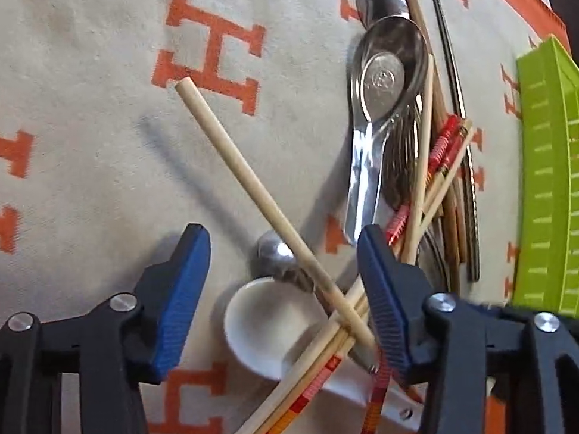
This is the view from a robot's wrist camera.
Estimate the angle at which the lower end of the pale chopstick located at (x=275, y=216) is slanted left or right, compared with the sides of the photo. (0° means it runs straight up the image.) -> 36 degrees right
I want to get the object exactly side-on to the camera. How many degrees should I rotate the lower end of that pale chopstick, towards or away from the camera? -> turn it 17 degrees towards the camera
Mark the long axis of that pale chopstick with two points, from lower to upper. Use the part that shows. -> (x=373, y=347) and (x=182, y=79)
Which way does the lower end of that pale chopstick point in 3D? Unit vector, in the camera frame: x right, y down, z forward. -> x=0.56, y=0.79, z=0.25
